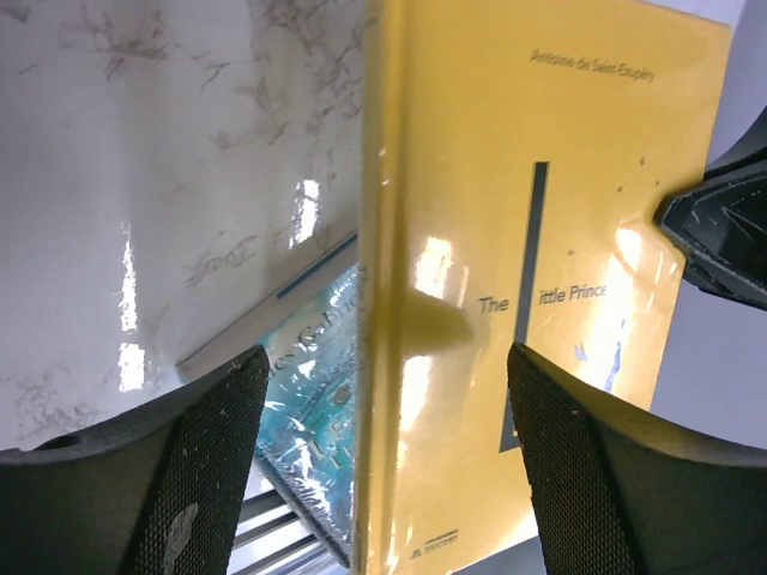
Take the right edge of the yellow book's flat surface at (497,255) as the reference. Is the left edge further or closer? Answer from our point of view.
closer
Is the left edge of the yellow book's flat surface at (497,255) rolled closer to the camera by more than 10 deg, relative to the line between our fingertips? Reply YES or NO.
YES
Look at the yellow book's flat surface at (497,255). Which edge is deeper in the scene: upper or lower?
lower
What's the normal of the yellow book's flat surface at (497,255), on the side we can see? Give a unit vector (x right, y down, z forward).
(0.47, 0.27, -0.84)
